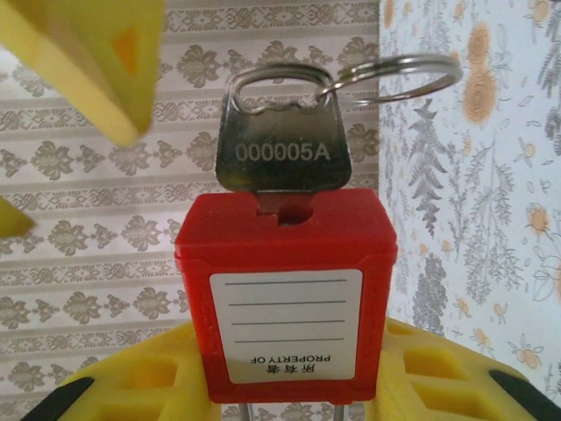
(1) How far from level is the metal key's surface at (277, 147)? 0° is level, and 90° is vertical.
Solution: 86°.
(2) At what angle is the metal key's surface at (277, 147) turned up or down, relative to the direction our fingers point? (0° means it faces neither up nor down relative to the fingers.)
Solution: Up by 15°.
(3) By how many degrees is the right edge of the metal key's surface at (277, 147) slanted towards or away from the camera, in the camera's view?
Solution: Towards by 2°.
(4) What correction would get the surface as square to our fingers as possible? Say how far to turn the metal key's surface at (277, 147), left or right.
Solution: Turn it right by 1°.
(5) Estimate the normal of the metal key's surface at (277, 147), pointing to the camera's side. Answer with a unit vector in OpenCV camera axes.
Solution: (-0.03, 0.18, -0.98)
